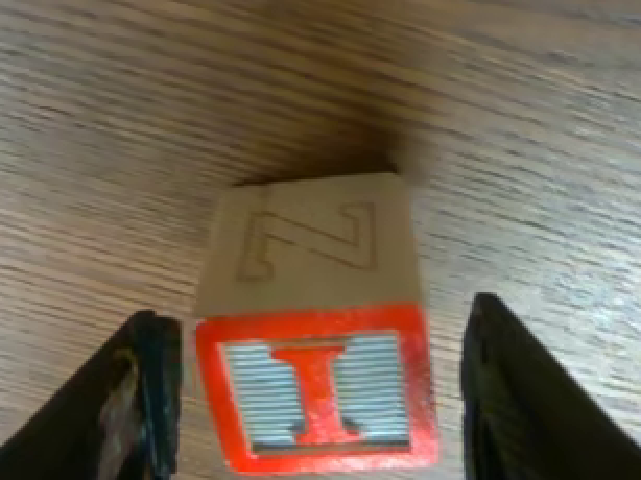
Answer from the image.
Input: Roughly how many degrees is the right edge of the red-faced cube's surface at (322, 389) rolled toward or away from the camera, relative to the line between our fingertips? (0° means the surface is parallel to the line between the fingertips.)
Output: toward by 3 degrees
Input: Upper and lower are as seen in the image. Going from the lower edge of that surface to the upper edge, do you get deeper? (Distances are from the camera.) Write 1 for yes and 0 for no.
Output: 0
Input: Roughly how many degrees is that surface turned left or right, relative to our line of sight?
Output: left by 2 degrees
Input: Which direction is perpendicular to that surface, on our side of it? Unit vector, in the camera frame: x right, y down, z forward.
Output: [-0.03, 0.51, -0.86]
